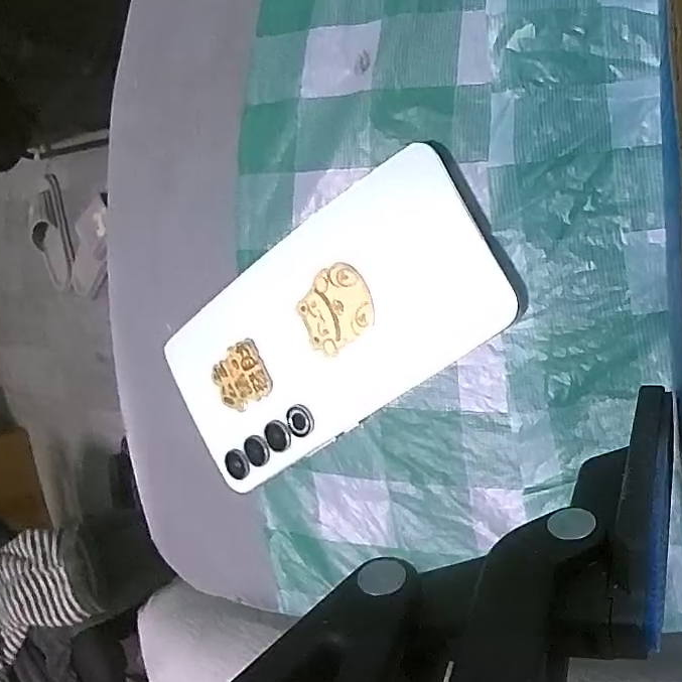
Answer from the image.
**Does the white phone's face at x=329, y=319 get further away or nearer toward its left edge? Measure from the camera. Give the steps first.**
Normal (right, down, forward): x=-0.47, y=0.10, z=-0.88
Result: further away

